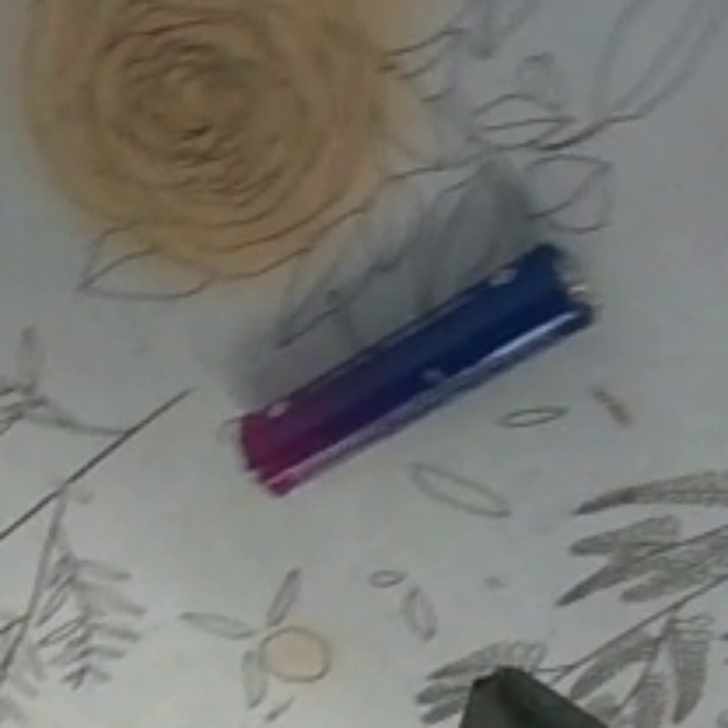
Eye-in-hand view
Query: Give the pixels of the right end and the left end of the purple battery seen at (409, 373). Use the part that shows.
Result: (579, 280) and (246, 463)
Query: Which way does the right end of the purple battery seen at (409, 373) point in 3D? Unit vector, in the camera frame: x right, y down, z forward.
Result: (0.82, -0.46, -0.34)
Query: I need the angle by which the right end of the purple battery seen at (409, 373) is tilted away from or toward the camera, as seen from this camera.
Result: Toward by 19°
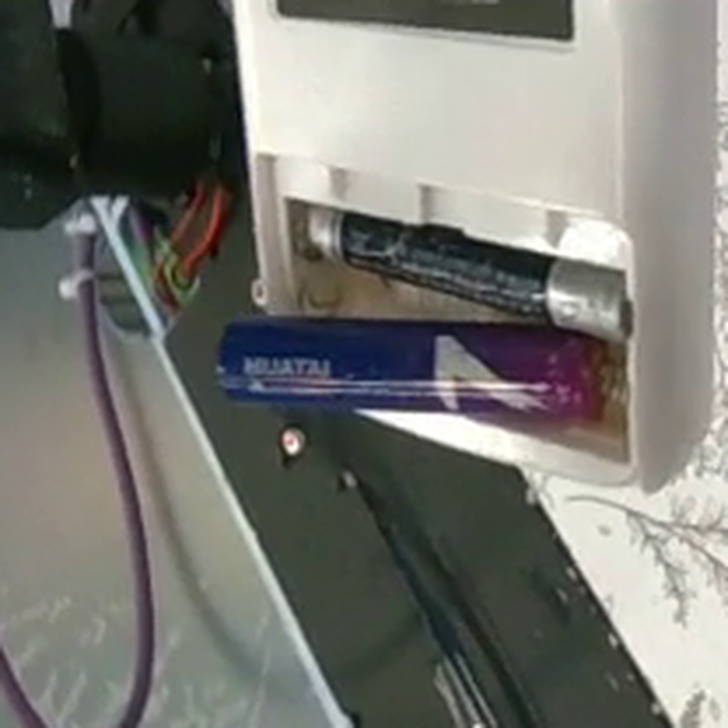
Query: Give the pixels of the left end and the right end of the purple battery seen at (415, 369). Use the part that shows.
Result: (218, 359) and (614, 379)
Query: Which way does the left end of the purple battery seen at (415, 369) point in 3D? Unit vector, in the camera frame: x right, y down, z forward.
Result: (-0.96, -0.05, 0.28)
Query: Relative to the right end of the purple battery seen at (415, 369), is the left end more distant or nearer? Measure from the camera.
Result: More distant
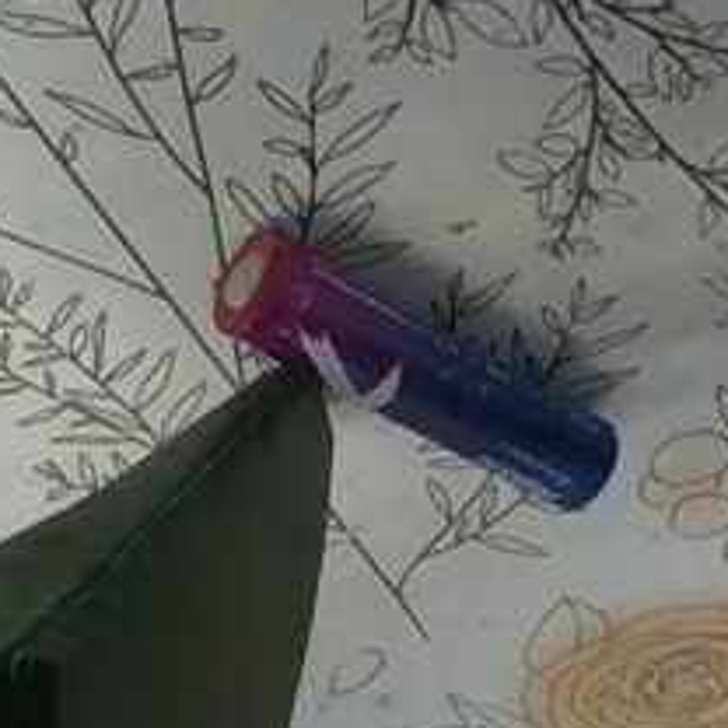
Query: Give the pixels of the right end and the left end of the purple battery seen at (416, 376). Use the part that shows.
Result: (606, 482) and (224, 269)
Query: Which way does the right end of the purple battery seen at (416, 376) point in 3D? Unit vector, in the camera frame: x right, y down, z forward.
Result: (0.81, 0.45, 0.38)
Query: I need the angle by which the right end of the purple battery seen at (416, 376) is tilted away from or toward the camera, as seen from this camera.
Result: Away by 25°
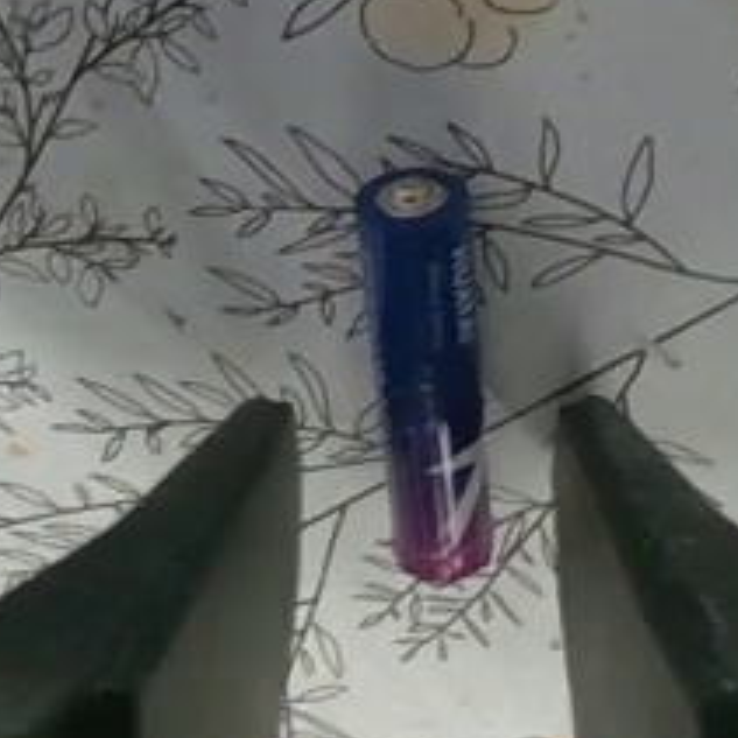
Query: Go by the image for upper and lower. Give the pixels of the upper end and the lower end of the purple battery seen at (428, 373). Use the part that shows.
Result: (413, 167) and (444, 583)
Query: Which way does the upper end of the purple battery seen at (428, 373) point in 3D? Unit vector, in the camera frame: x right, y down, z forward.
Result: (-0.08, -0.80, -0.60)
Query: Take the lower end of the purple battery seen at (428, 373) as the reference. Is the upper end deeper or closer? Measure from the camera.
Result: Closer
